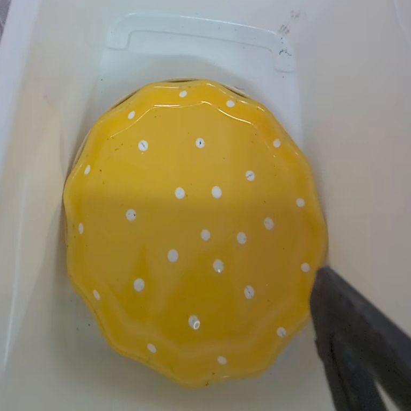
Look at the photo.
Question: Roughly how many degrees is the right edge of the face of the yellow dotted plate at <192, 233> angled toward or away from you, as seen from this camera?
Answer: 7° away from me

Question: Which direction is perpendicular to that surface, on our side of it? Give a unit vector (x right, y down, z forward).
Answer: x=0.15, y=-0.02, z=-0.99

